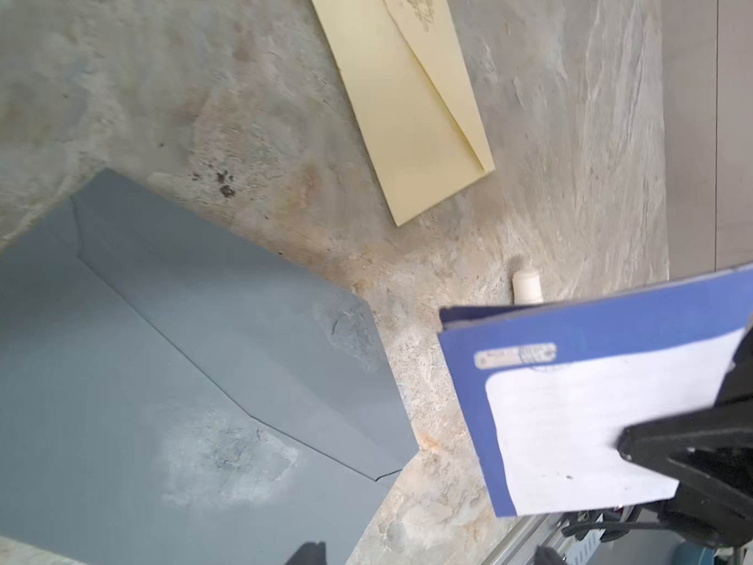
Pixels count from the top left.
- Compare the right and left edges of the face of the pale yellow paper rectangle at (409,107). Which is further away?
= right
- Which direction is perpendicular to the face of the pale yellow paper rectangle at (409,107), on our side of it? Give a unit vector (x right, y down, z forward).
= x=0.53, y=-0.03, z=-0.85
